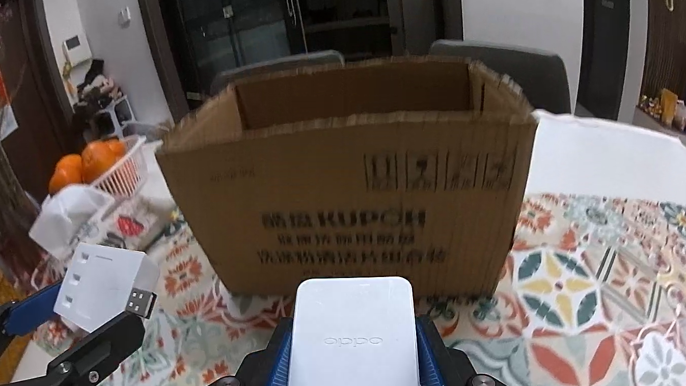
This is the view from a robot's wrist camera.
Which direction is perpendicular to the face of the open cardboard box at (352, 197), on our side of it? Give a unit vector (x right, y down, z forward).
x=-0.12, y=0.59, z=-0.80
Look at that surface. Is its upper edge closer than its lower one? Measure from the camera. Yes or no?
Yes
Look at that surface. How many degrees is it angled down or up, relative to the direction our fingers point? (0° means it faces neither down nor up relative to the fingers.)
30 degrees down
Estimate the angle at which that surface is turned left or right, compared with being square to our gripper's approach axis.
7 degrees left
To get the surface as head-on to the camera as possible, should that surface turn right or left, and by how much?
Turn it 7 degrees right
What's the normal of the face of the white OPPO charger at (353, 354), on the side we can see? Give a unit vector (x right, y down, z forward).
x=-0.12, y=-0.68, z=-0.72
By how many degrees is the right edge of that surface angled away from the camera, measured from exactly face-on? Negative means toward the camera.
-5
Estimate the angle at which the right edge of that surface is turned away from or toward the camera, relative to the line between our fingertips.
6 degrees toward
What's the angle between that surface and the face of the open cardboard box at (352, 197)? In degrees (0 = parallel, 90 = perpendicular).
79 degrees
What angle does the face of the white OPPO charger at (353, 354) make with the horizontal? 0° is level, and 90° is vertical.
12 degrees
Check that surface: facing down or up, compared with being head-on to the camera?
Up
